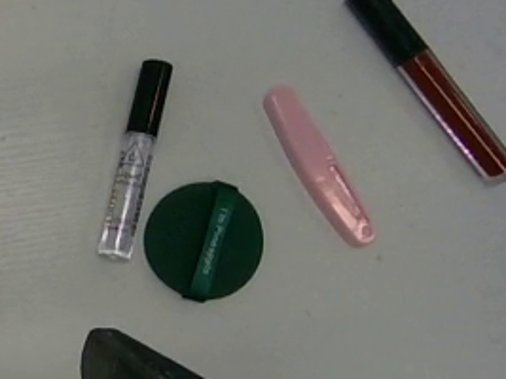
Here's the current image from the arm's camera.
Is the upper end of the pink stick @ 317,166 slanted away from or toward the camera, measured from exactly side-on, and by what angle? 3° toward the camera.
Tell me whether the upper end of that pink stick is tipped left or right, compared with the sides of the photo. Left.
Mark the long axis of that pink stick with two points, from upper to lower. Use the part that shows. 271,89 and 364,246
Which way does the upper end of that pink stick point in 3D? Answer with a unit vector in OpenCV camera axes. (-0.47, -0.88, -0.04)
